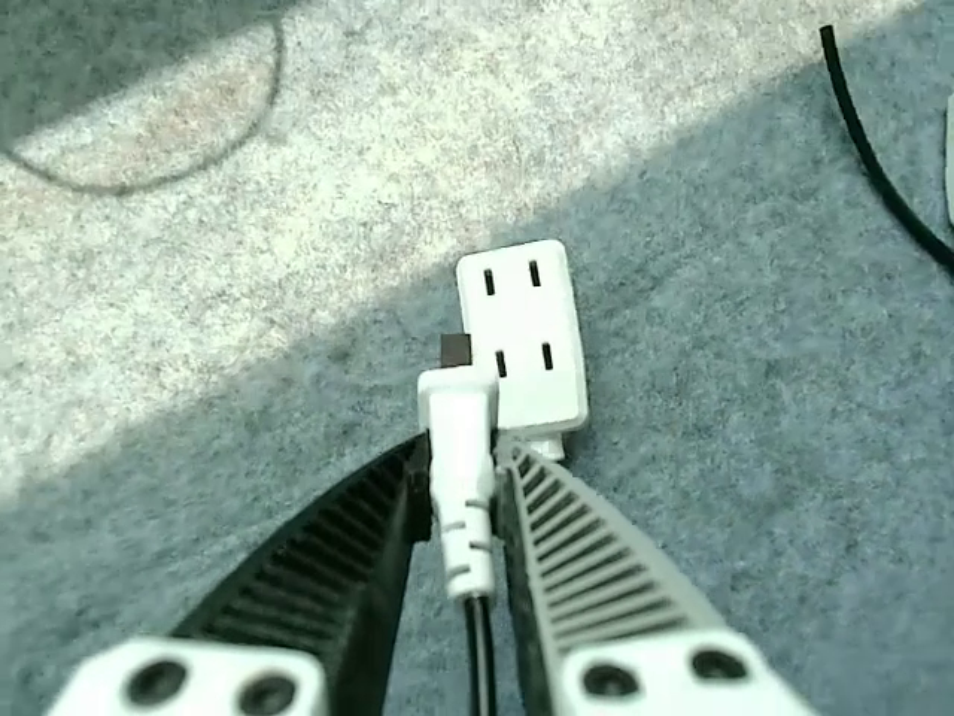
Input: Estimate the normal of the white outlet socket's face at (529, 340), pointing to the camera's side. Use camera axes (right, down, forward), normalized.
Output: (-0.18, -0.14, -0.97)
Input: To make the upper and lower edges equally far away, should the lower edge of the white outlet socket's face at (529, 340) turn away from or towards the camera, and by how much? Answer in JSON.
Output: {"turn": "away", "degrees": 9}
